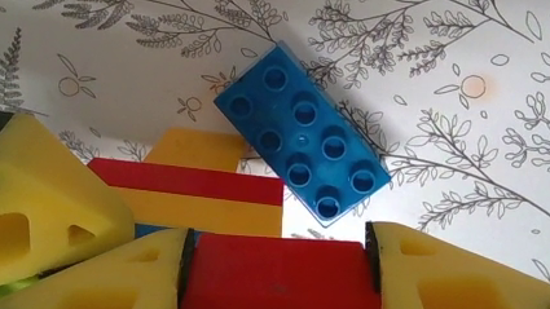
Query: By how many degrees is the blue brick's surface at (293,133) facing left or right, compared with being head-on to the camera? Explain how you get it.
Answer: Normal (right, down, forward): x=-0.05, y=0.32, z=-0.95
Result: 1 deg left.
